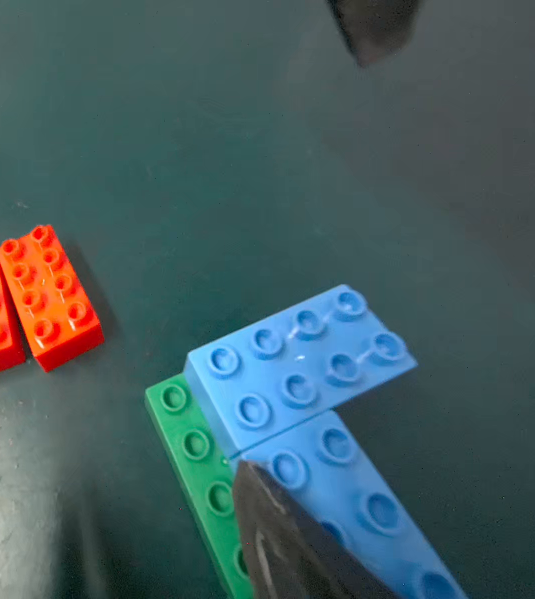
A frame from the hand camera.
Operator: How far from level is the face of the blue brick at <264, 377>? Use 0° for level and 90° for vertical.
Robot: 1 deg
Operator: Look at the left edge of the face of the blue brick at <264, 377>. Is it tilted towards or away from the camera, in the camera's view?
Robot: towards
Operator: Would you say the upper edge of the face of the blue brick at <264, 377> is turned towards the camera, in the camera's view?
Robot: no
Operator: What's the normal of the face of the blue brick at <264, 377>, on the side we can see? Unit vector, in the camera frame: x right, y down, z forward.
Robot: [0.30, -0.54, -0.79]
